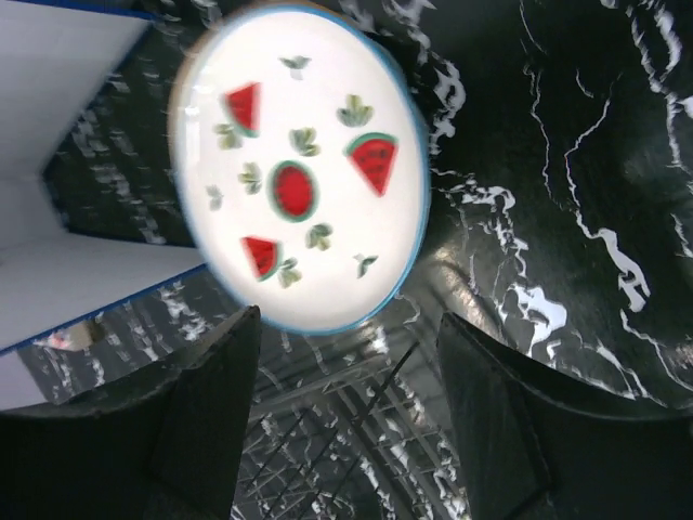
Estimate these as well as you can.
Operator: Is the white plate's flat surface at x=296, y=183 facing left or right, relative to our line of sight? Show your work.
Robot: Normal (right, down, forward): x=-0.55, y=0.28, z=-0.79
Result: Left.
